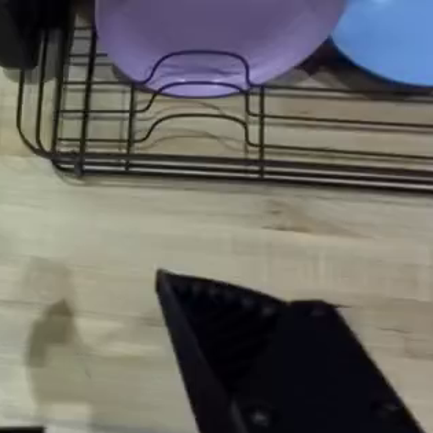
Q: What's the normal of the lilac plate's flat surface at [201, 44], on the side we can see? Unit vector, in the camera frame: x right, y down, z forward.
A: x=0.11, y=0.71, z=-0.69
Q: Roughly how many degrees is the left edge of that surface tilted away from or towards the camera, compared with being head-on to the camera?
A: towards the camera by 7 degrees
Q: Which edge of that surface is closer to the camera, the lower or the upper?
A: the upper edge
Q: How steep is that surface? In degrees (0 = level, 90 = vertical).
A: 59 degrees
